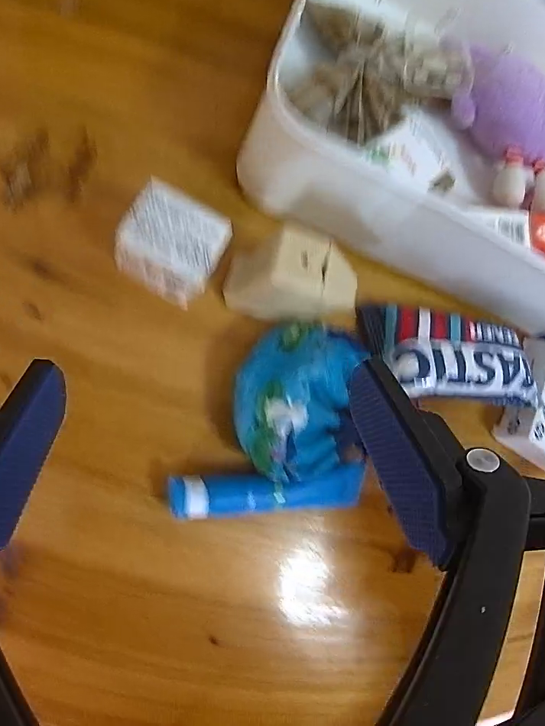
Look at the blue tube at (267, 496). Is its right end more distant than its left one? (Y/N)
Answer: Y
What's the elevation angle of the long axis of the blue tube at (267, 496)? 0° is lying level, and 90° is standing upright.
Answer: 1 degree
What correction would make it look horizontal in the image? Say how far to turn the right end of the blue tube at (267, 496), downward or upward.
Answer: turn it down by 2 degrees
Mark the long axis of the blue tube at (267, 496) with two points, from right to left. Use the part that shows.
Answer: (367, 489) and (167, 495)
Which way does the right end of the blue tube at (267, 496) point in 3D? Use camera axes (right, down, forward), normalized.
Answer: (0.94, 0.06, 0.34)
